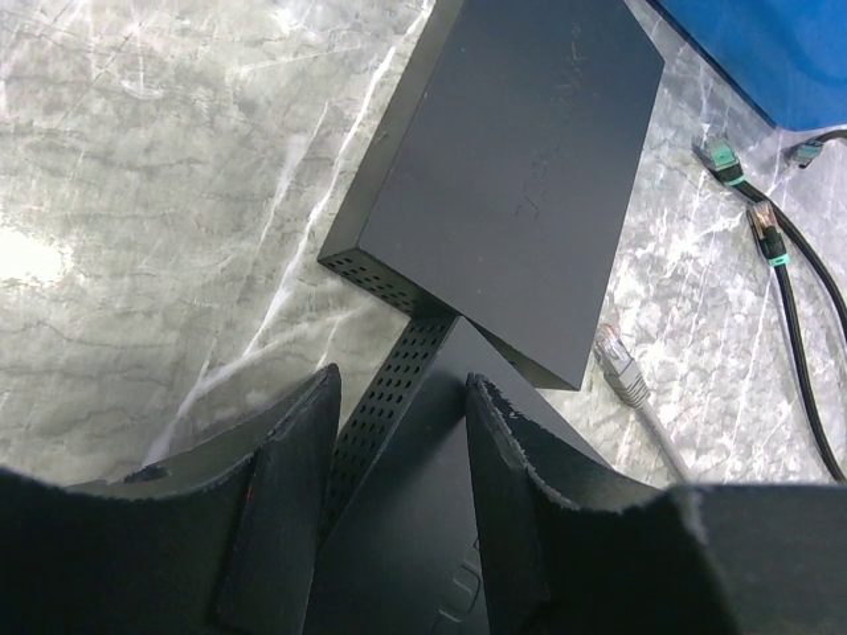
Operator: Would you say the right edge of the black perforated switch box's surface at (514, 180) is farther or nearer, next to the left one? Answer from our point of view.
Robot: farther
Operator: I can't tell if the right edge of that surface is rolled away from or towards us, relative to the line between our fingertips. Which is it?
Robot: away from us
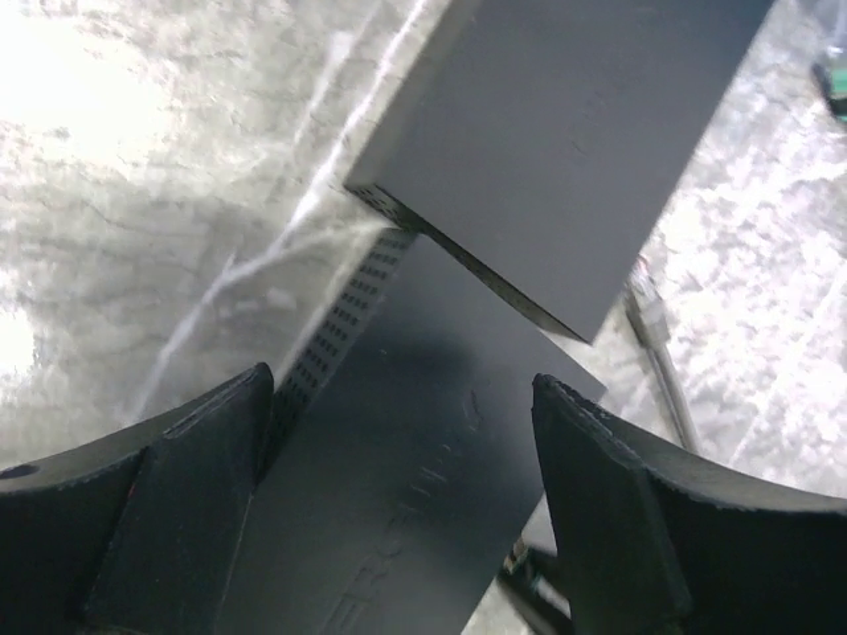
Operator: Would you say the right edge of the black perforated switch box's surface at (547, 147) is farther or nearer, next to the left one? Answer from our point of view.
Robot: farther
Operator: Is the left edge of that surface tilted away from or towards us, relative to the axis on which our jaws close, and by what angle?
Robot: towards us by 29 degrees
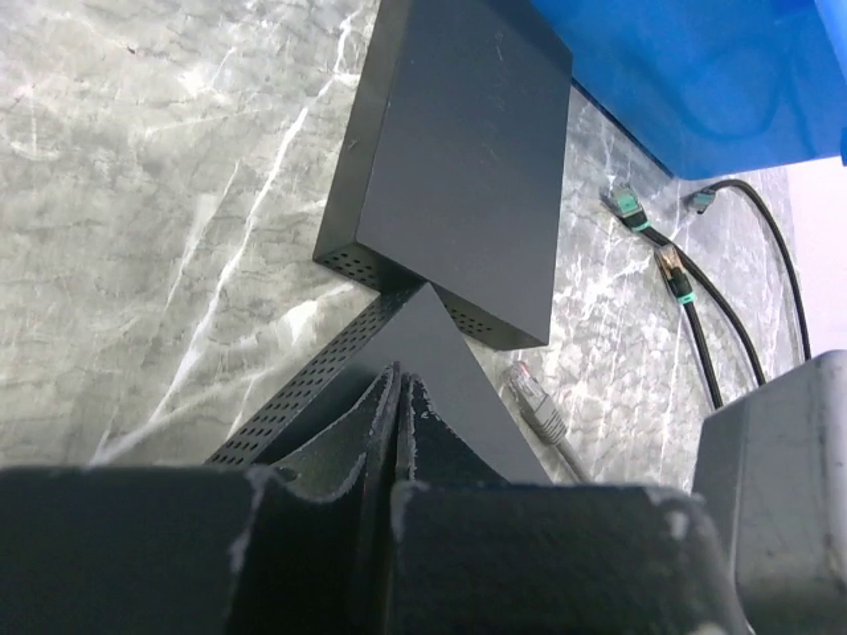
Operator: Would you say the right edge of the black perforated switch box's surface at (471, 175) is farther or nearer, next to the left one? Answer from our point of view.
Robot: farther
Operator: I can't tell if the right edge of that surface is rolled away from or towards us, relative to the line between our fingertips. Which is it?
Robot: away from us
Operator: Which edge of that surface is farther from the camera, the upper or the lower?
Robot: the upper edge
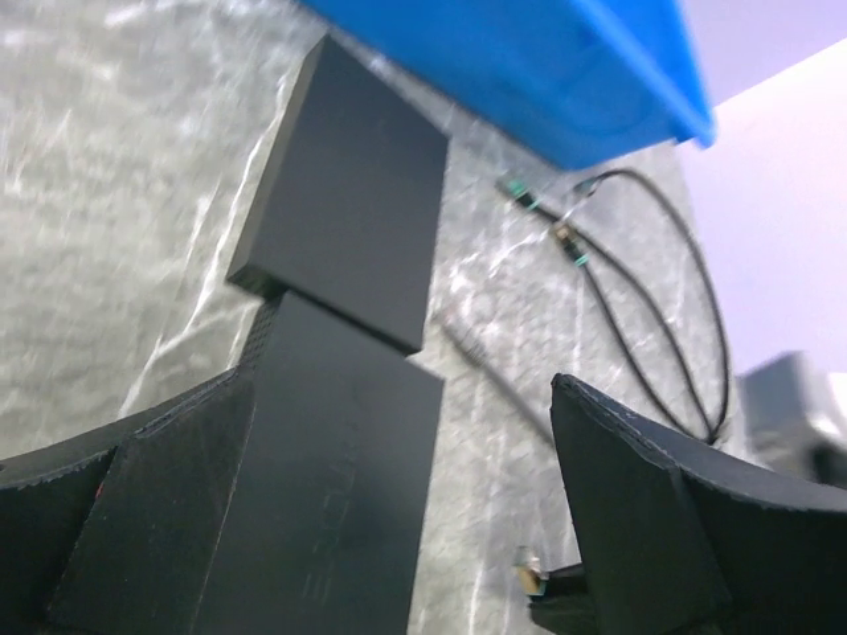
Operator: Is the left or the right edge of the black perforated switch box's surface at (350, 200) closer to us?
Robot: the left edge
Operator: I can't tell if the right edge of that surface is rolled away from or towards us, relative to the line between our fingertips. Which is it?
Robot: away from us
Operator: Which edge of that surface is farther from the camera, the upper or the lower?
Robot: the upper edge
